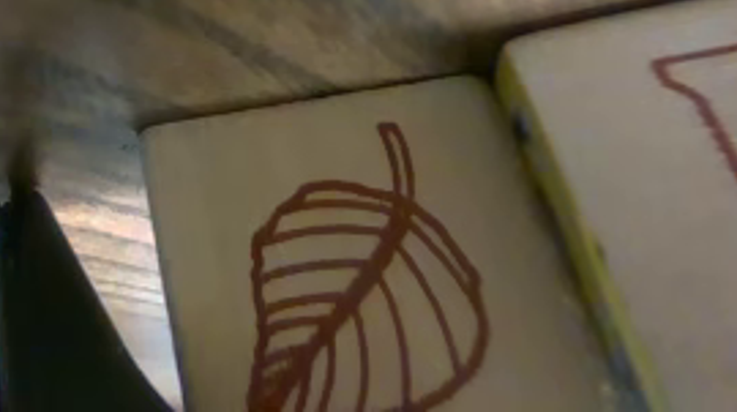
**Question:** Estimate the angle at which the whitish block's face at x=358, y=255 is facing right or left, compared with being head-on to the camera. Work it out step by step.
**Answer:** Normal (right, down, forward): x=0.05, y=-0.28, z=-0.96
Result: Right by 3 degrees.

